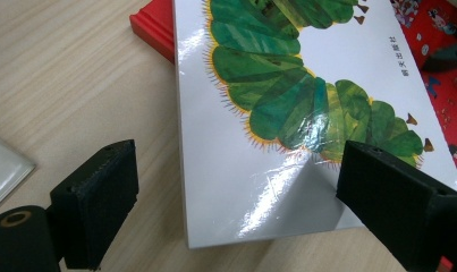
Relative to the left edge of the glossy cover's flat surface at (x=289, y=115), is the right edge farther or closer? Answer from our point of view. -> Farther.
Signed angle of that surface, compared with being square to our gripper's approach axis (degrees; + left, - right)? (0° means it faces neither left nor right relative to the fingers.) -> -13
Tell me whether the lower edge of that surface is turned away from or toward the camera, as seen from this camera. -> Toward.
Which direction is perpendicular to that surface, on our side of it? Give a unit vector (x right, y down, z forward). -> x=0.22, y=-0.30, z=-0.93
